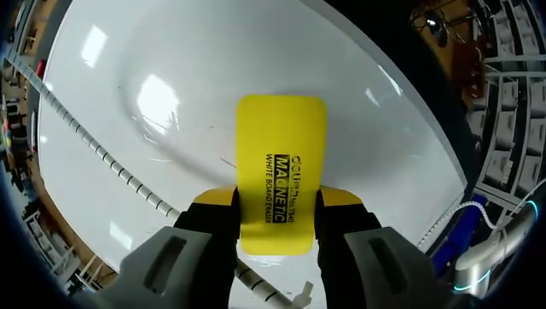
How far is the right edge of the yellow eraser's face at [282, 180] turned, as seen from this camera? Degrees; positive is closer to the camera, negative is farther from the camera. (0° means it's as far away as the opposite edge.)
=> -5
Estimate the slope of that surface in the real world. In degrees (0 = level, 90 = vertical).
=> 7°
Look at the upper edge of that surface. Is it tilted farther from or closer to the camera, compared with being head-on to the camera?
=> closer
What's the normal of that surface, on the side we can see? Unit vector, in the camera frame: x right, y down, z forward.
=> (0.02, 0.21, -0.98)
